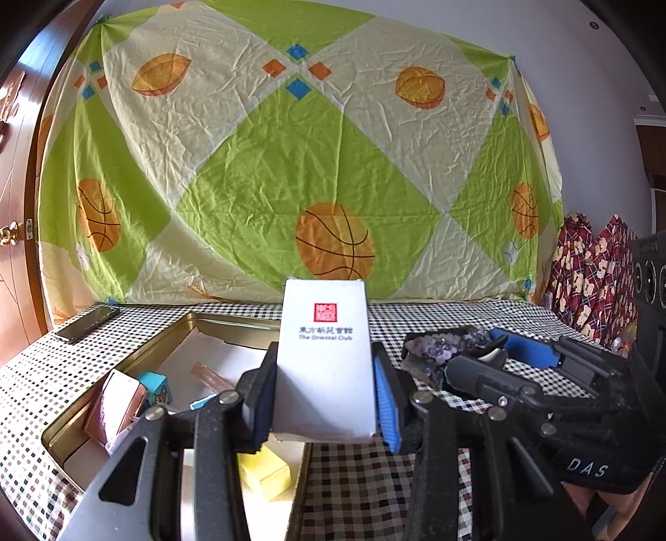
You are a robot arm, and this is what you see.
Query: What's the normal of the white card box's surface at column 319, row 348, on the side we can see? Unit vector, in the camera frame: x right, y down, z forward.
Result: x=0.05, y=-0.64, z=-0.76
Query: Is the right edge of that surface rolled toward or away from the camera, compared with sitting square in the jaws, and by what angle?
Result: 1 degree away.
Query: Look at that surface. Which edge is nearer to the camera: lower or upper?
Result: Lower.
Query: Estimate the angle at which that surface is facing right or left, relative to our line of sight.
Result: 0 degrees.
